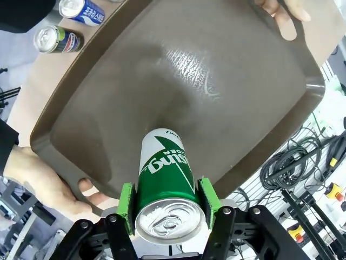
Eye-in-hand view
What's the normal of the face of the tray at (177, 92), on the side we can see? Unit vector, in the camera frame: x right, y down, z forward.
[0.08, 0.39, -0.92]
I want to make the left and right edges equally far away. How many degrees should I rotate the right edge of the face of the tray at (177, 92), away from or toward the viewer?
turn it toward the viewer by 6 degrees
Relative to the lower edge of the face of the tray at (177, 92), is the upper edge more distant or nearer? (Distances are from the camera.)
nearer
